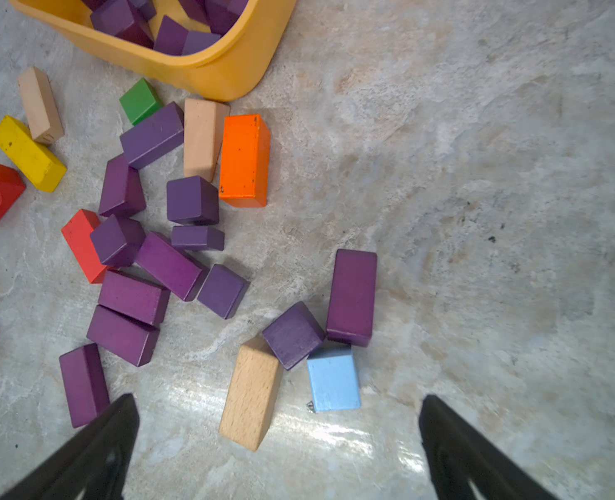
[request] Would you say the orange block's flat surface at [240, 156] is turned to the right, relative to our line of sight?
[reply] no
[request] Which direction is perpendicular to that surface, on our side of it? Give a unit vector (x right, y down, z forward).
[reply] (-0.13, -0.04, -0.99)
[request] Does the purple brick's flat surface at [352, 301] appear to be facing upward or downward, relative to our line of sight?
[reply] up
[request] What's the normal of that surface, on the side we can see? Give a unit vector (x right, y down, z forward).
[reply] (-0.03, -0.31, -0.95)
